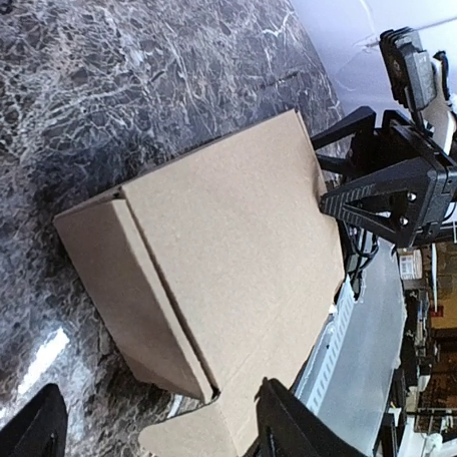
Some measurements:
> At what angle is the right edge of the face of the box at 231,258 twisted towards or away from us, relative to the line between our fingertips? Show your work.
Normal (right, down, forward): x=0.79, y=-0.15, z=-0.59
Line between the fingertips: x=0.98, y=-0.02, z=0.20
Result: 41° away from us
